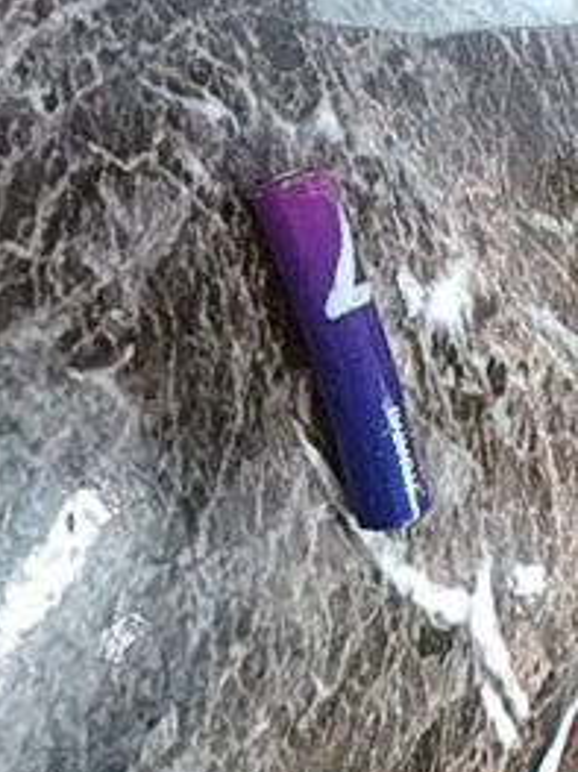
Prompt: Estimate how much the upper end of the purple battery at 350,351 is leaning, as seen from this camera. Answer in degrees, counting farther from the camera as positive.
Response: -11

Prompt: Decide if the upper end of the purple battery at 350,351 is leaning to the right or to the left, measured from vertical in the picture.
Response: To the left.

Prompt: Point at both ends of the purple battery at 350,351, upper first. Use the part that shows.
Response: 292,177 and 393,530

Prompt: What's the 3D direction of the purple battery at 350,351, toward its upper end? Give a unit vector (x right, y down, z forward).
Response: [-0.27, -0.94, -0.21]

